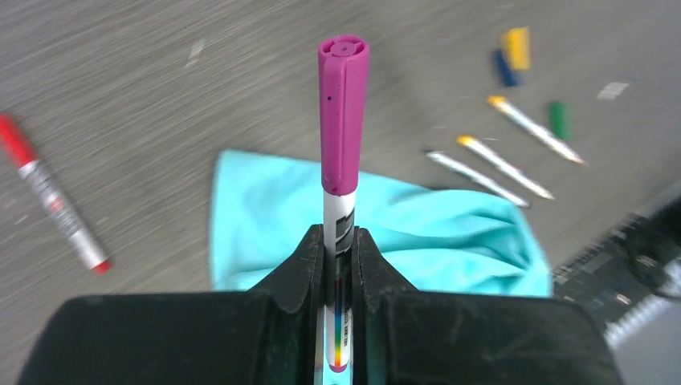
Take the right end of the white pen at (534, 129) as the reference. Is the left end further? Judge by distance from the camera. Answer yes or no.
No.
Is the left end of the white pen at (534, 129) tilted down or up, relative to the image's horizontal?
Up.
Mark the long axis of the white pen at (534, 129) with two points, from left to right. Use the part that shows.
(489, 96) and (583, 164)
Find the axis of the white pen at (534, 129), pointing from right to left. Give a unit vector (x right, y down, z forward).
x=-0.85, y=-0.46, z=-0.25
